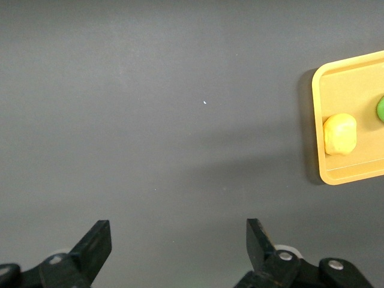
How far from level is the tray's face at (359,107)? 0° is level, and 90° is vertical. 0 degrees
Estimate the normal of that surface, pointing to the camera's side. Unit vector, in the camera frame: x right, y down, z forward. (0.03, 0.23, -0.97)
